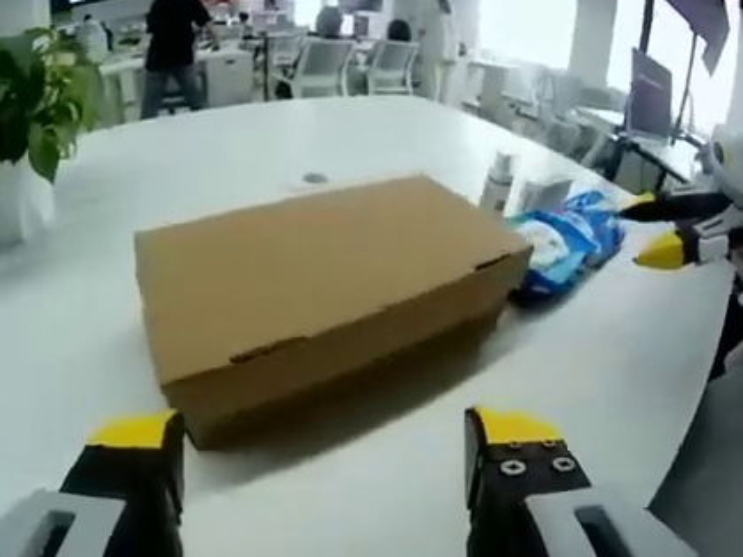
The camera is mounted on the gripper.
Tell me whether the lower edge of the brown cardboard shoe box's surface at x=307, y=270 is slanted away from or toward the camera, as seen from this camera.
Toward.

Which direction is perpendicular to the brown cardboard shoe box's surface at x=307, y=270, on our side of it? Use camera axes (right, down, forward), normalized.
(0.11, -0.77, -0.62)

